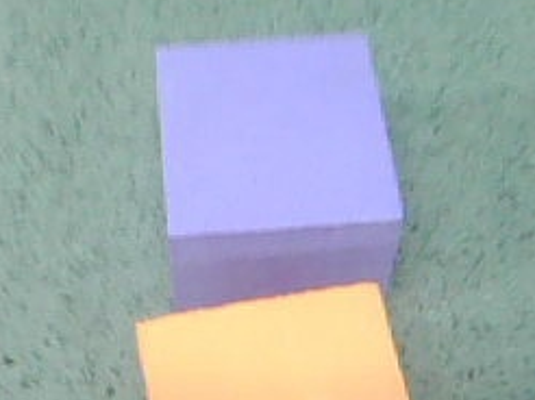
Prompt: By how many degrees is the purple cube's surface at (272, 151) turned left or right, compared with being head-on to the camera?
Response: right by 1 degree

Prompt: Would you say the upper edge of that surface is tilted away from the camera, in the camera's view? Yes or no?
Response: yes

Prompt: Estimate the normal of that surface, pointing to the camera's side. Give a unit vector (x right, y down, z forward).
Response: x=0.01, y=-0.49, z=-0.87

